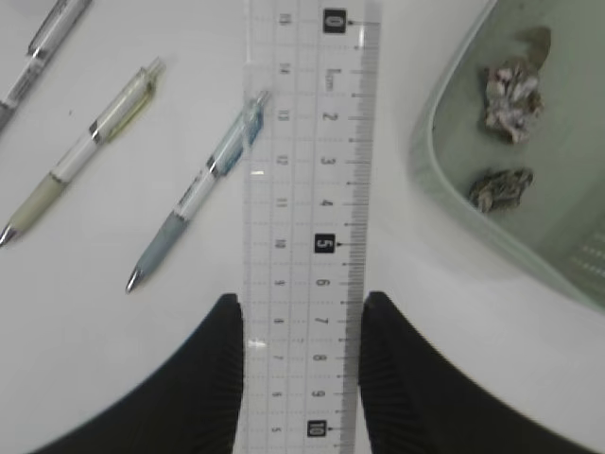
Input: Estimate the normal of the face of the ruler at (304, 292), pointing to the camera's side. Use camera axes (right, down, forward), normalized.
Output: x=0.03, y=0.20, z=-0.98
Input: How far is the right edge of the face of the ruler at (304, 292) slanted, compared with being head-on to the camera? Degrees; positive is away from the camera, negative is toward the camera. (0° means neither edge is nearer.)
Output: 2
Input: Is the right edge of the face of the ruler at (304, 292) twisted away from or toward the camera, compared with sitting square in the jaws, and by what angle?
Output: 0°.
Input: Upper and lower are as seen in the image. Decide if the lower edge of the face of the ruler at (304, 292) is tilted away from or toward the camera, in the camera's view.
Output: Away.
